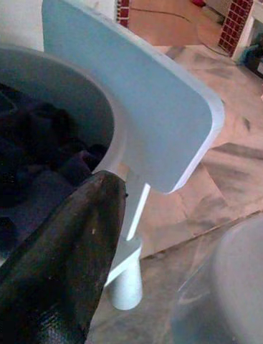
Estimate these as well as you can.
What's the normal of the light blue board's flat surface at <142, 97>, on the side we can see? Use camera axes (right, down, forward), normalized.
(-0.72, 0.32, -0.62)
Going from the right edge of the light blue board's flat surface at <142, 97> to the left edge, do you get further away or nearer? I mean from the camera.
Further away
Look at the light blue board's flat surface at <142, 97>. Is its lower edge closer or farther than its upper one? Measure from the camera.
Farther
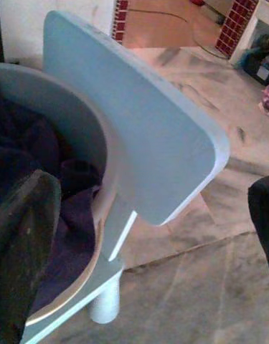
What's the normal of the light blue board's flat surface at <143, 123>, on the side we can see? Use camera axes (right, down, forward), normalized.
(-0.70, 0.28, -0.65)
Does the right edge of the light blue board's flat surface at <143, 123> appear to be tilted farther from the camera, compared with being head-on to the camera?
No
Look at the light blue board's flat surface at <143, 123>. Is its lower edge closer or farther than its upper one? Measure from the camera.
Farther
